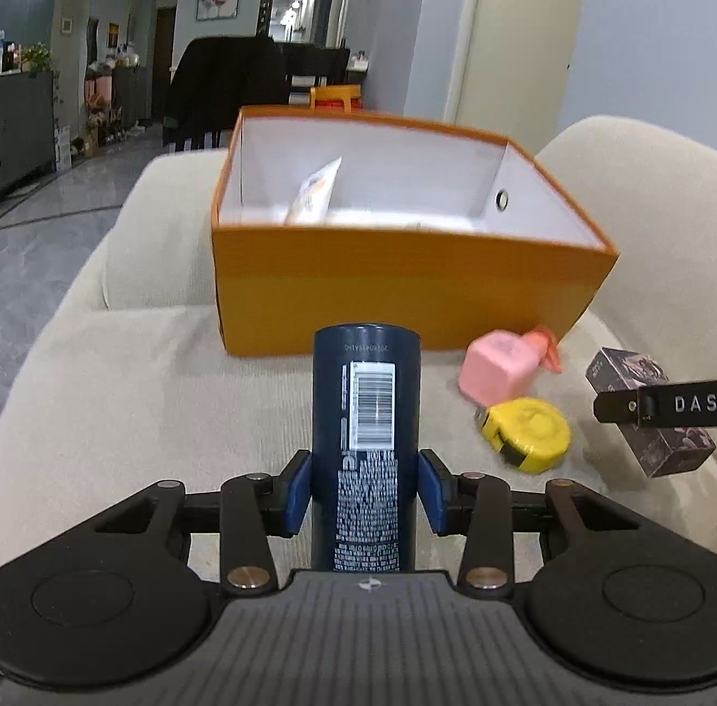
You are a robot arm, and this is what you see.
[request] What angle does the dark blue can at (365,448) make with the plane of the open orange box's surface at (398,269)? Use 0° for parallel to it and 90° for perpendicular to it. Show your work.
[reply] Ends: upper (364,323); lower (367,572)
Axis, lower to upper (right, down, forward): [-0.01, -0.98, 0.19]
Other normal: [0.16, 0.77, -0.61]
Result: 61 degrees
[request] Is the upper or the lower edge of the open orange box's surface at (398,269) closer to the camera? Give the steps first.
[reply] Normal (right, down, forward): [0.16, 0.77, -0.61]
Result: Upper
